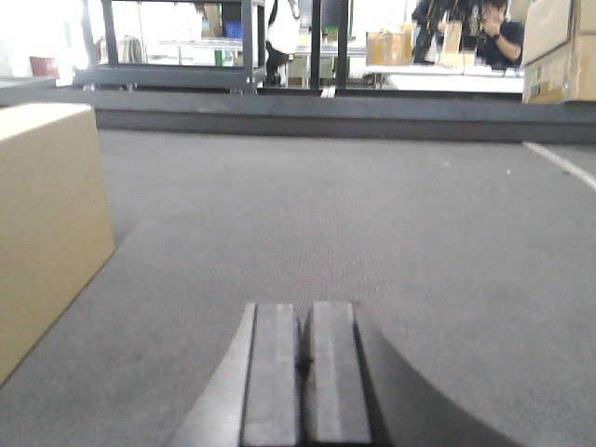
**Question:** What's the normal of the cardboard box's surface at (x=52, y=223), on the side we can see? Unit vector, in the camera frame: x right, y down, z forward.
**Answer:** x=1.00, y=0.03, z=-0.01

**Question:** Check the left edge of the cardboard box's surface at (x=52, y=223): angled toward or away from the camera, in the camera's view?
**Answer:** toward the camera

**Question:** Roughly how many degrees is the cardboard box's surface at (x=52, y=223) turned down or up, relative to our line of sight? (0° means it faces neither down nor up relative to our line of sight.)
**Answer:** 5° down

